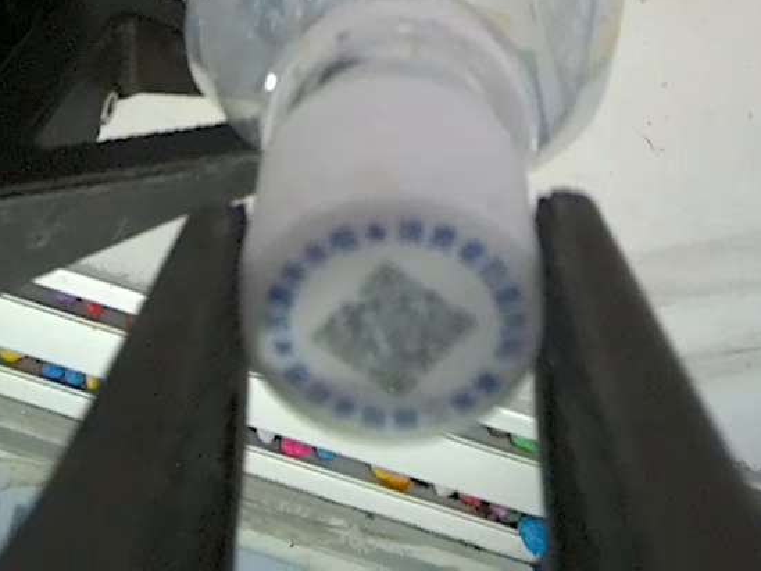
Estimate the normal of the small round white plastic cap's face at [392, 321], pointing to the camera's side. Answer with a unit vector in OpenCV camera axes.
x=-0.02, y=0.74, z=-0.67
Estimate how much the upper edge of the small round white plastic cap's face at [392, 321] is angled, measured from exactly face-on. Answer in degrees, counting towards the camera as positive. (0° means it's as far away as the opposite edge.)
49
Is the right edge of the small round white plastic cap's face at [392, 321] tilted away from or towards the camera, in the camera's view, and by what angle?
1 degree towards the camera
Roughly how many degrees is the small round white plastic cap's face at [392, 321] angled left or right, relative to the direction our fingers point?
0 degrees
